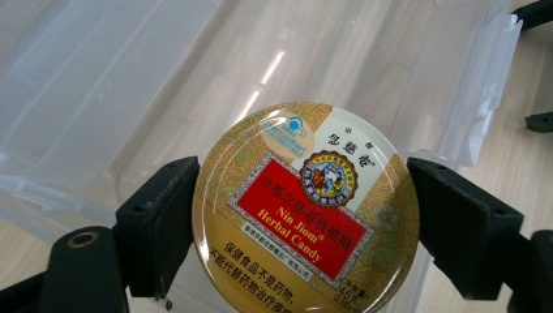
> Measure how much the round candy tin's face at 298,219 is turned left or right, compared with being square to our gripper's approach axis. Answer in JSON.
{"direction": "right", "degrees": 2}
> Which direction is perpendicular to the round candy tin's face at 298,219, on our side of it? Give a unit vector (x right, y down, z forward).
(0.03, -0.15, -0.99)
